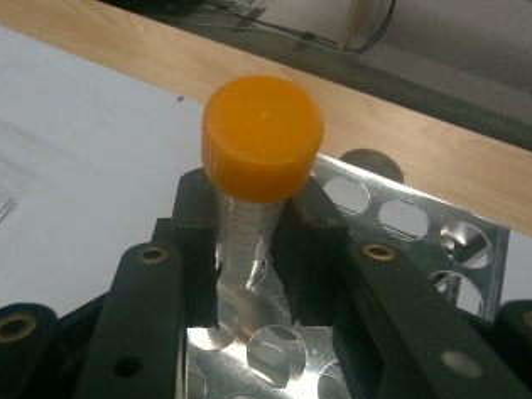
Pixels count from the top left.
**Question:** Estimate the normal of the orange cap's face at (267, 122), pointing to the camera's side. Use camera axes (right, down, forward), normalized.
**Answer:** x=0.17, y=-0.36, z=-0.92

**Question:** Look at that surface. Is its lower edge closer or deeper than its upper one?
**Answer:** Closer.

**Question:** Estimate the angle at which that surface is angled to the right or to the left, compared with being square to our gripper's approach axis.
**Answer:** Right by 3°.

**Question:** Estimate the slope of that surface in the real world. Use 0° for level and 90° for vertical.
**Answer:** 12°.

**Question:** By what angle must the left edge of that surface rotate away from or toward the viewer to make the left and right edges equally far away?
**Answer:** Turn it away from the viewer by 11°.

